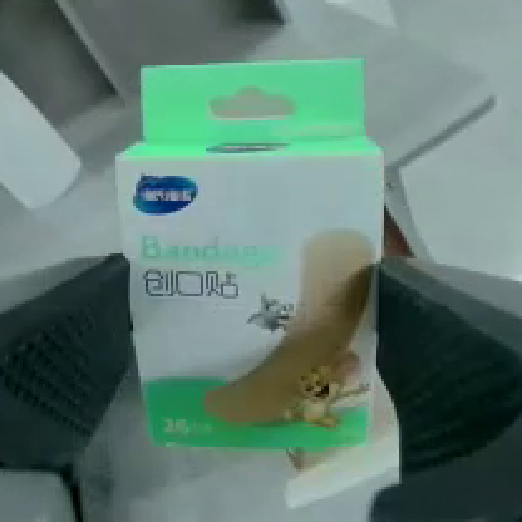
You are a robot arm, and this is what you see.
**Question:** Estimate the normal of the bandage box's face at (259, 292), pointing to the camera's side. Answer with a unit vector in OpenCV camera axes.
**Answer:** [-0.06, 0.43, -0.90]

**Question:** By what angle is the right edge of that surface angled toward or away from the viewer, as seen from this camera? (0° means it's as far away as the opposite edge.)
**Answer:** 4 deg toward

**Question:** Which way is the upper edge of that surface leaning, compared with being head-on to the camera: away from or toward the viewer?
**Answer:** toward

